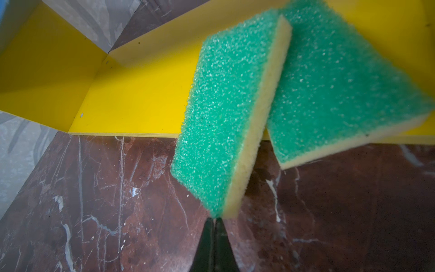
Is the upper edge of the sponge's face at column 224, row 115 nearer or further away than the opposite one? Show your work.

Normal (right, down, forward): [-0.62, -0.22, -0.75]
Result: further away

